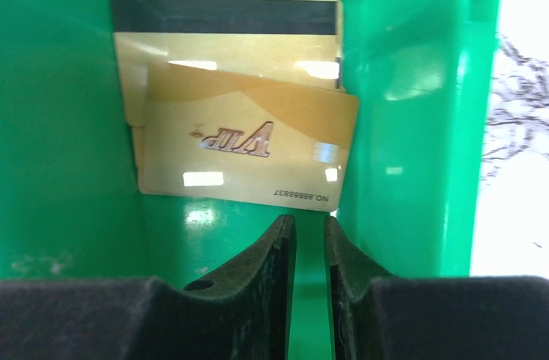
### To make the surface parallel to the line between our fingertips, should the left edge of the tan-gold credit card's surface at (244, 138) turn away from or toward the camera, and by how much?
Turn it 1 deg toward the camera.

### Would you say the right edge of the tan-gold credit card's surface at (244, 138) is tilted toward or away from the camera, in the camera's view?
Toward the camera.

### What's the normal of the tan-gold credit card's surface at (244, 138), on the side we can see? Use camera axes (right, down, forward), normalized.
x=-0.16, y=0.19, z=-0.97

